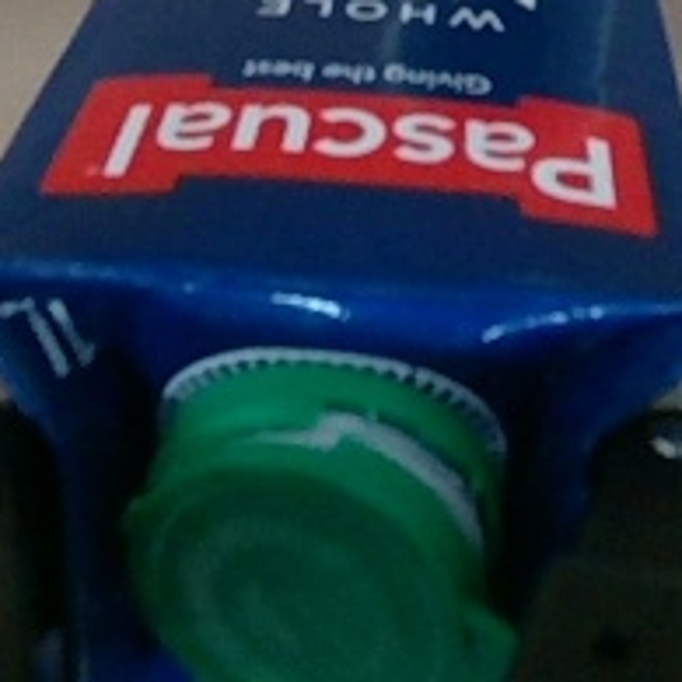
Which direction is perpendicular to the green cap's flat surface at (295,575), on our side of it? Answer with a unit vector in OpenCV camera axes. (-0.23, 0.63, -0.75)
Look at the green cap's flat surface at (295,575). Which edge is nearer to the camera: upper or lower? The upper edge
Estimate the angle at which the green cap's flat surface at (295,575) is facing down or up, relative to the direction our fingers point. 15° down
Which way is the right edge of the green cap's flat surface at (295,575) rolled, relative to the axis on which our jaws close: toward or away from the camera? Toward the camera
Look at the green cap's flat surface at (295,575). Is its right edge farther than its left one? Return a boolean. False
